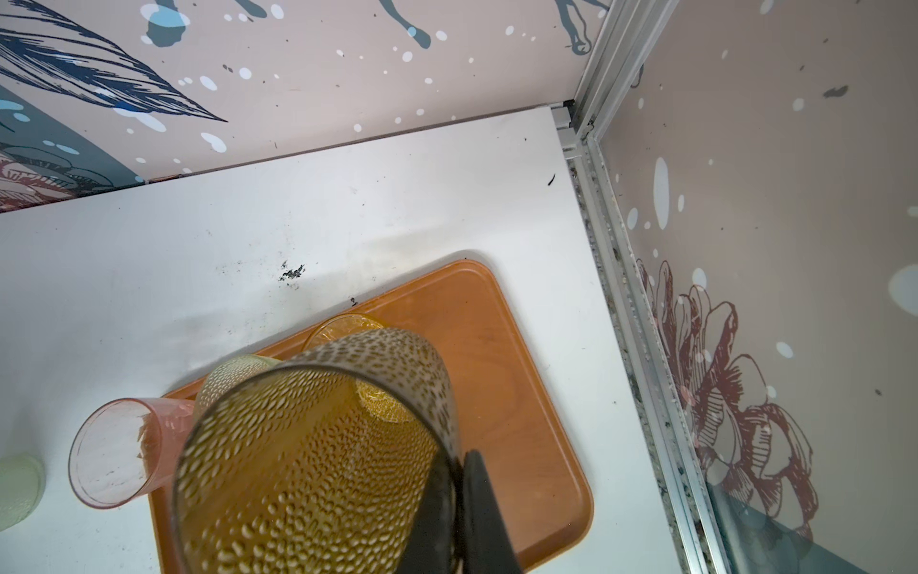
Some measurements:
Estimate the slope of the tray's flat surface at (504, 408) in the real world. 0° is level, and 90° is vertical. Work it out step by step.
Normal (right, down, forward): [-0.04, -0.22, -0.97]
Up: [-0.02, -0.22, -0.97]
Result: 1°
